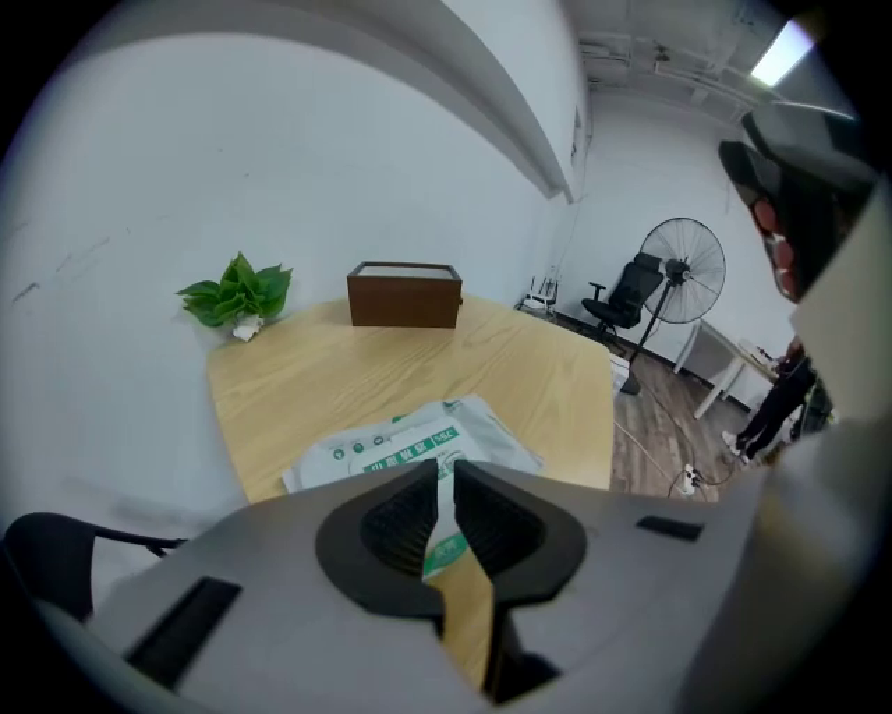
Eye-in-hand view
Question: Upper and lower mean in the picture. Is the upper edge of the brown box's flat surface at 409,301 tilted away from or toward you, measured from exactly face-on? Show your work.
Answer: Normal (right, down, forward): (0.13, 0.58, -0.80)
Result: toward

